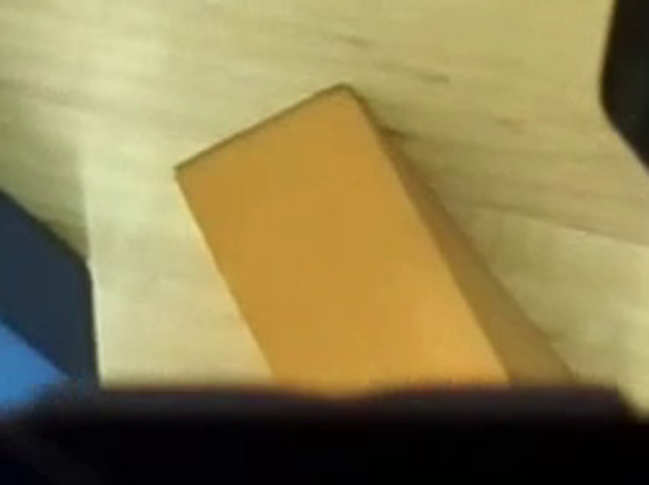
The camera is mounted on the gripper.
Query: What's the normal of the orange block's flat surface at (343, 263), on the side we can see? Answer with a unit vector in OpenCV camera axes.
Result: x=-0.28, y=0.01, z=-0.96
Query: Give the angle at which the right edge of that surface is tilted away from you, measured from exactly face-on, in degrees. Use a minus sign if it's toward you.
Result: -16
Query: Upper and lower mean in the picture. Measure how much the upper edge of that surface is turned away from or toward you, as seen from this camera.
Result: 1° toward.
